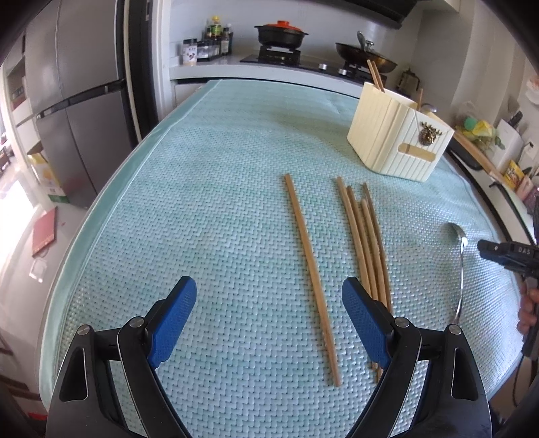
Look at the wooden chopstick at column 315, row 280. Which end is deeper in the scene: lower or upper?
The upper end.
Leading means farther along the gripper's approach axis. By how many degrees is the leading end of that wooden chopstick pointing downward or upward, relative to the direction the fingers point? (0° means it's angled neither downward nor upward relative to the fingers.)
Upward by 35°.
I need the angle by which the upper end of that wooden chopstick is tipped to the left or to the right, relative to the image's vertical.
To the left by 14°.
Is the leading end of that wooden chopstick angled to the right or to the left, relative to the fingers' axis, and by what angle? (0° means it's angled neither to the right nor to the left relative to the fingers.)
To the left by 8°.
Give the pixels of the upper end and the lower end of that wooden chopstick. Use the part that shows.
column 286, row 174 and column 338, row 386
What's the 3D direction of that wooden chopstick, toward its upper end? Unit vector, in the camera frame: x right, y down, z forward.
[-0.12, -0.75, 0.65]
